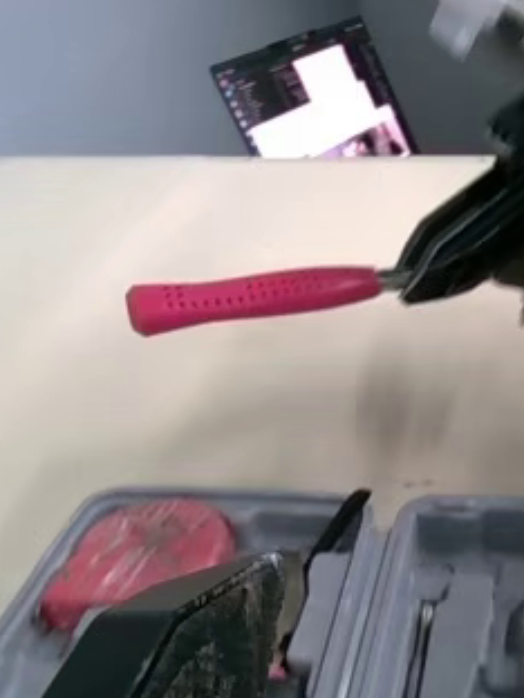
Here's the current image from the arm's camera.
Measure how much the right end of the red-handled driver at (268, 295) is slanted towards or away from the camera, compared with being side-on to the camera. Towards by 4°.
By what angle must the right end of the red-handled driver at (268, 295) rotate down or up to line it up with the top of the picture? Turn it down by 7°.
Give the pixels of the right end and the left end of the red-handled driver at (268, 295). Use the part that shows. (400, 279) and (128, 312)
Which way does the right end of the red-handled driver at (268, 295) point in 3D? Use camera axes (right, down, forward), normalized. (0.98, -0.15, -0.09)
